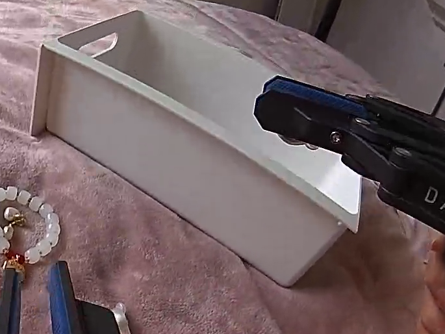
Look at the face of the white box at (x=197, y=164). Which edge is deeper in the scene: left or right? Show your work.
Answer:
Normal (right, down, forward): x=-0.36, y=0.52, z=-0.78
Result: left
